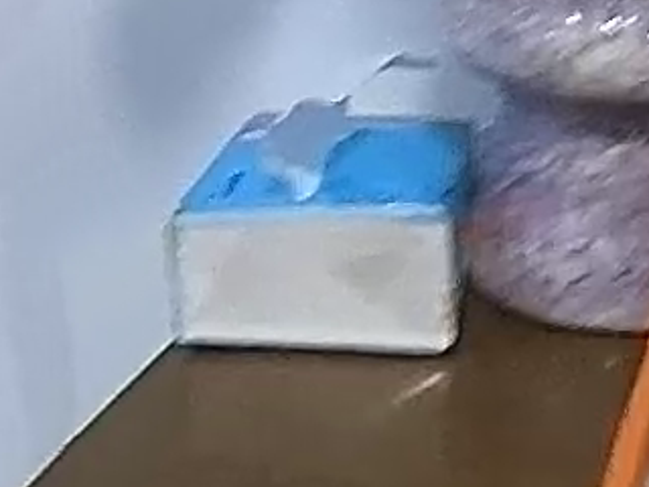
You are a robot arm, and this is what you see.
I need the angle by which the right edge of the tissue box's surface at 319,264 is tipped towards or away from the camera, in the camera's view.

towards the camera by 9°

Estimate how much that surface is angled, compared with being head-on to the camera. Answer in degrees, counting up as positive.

-19

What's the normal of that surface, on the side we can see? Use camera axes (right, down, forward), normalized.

x=-0.15, y=0.31, z=-0.94

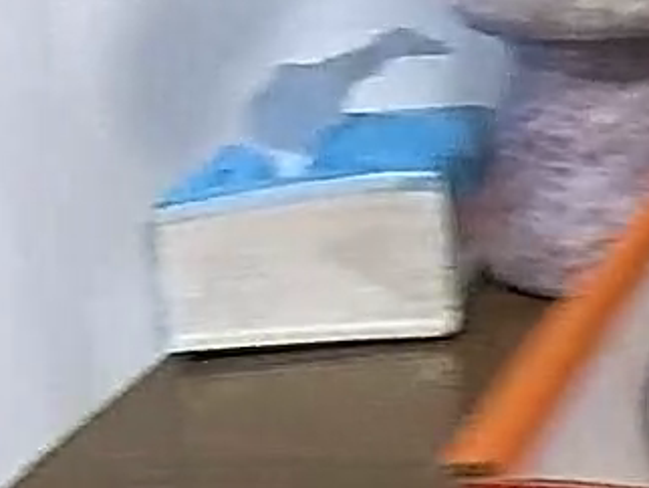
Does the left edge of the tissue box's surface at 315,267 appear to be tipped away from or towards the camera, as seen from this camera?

away from the camera

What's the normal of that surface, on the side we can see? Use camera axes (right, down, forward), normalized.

x=-0.23, y=0.23, z=-0.95

